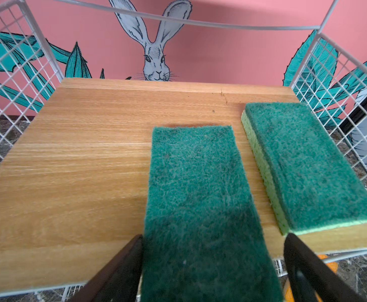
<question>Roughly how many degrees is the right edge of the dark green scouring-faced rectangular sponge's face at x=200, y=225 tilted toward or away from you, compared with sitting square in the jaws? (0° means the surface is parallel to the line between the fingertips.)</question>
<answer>away from me by 4°</answer>
